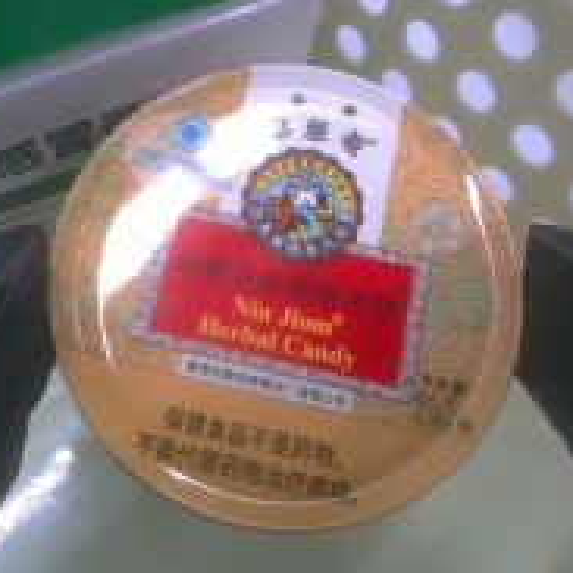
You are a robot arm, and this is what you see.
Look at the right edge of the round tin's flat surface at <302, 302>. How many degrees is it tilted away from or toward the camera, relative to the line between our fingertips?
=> 0°
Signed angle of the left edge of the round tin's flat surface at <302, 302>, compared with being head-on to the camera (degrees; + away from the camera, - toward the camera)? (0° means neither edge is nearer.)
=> -7
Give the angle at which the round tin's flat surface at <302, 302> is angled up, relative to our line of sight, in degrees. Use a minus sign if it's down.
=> 8
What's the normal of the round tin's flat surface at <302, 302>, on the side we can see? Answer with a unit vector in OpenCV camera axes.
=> [0.09, -0.16, -0.98]
